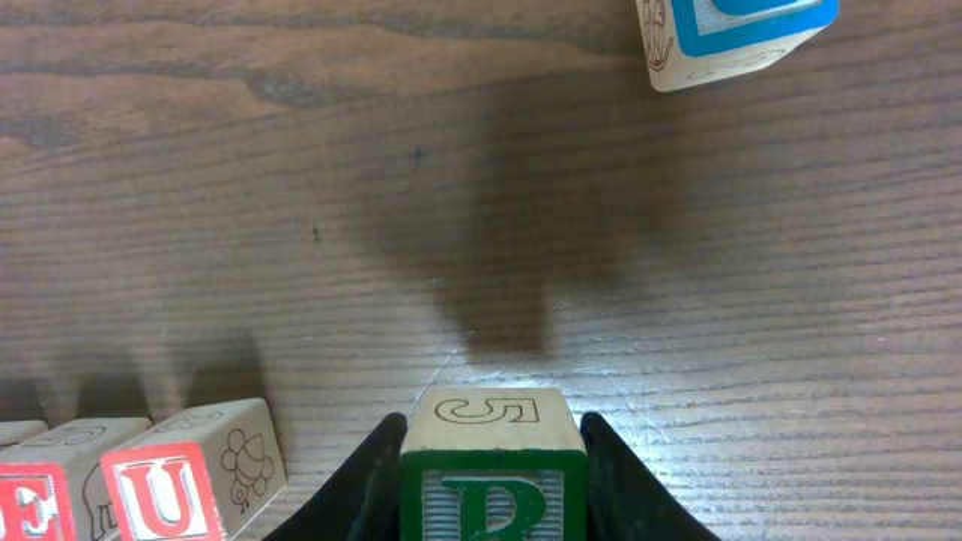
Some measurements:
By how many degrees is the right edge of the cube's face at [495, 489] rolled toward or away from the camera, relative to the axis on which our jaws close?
0°

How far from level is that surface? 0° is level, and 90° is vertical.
8°

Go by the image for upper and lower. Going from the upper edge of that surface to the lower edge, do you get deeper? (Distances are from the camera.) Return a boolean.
true

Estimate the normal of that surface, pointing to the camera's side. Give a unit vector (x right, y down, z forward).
x=-0.01, y=0.10, z=-0.99

